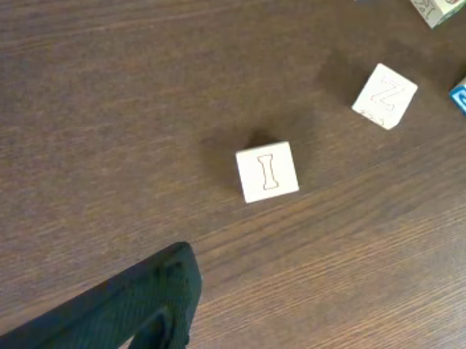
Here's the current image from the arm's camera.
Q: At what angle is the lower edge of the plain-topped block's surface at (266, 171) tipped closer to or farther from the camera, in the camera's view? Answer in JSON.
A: {"direction": "closer", "degrees": 1}
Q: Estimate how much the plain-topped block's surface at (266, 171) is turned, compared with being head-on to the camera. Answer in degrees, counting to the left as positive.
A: 5
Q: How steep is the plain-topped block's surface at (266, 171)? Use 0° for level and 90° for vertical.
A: 2 deg
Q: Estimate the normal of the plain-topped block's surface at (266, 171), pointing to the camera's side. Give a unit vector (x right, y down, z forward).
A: (-0.15, -0.01, -0.99)
